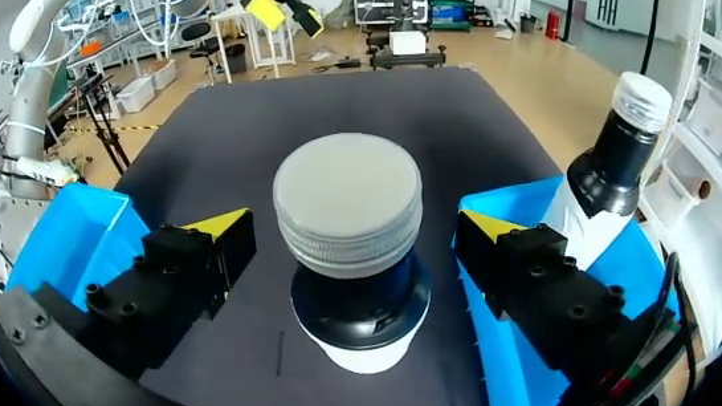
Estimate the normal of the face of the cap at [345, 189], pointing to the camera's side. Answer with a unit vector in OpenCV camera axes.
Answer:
x=-0.04, y=-0.53, z=-0.85
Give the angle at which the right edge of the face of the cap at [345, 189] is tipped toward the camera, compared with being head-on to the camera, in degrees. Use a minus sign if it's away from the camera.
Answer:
6
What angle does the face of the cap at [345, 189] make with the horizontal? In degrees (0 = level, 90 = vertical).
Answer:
8 degrees.
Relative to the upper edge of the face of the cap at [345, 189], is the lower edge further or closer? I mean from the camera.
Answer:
Closer.
